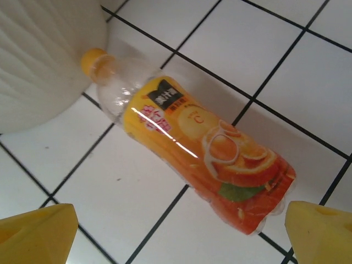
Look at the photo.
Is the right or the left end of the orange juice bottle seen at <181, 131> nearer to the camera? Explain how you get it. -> Ends: left <84, 55>; right <278, 208>
Axis, right to left (right, down, forward): (-0.74, -0.59, 0.34)
Result: the right end
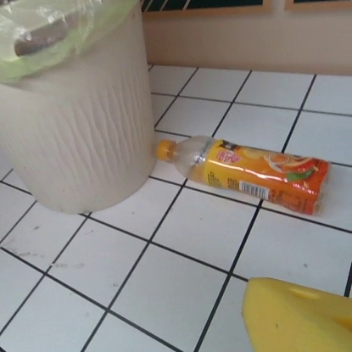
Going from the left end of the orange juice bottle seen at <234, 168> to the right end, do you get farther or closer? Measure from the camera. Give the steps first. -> Ends: right <325, 191>; left <157, 148>
Axis, left to right (right, down, forward): (0.87, 0.27, -0.40)
Result: closer
